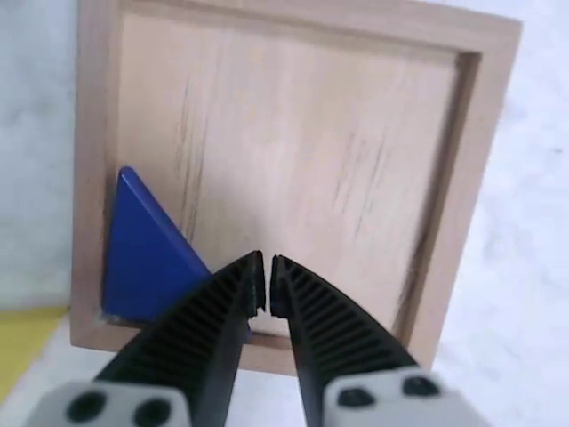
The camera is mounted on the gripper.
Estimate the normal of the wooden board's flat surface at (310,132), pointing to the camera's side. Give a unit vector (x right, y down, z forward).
(-0.02, 0.20, -0.98)
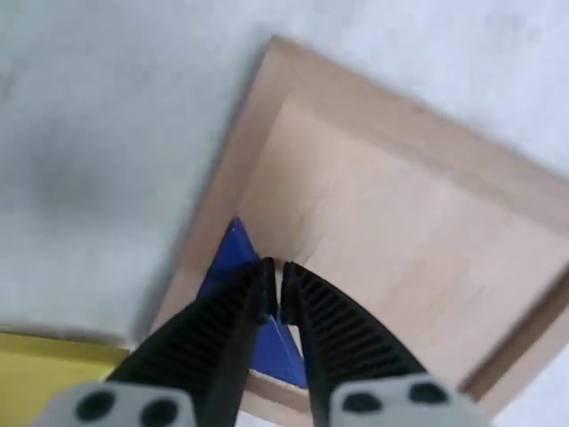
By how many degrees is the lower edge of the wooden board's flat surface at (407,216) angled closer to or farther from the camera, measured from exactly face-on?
Farther by 24 degrees
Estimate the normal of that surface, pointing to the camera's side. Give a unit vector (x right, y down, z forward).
(-0.06, 0.39, -0.92)
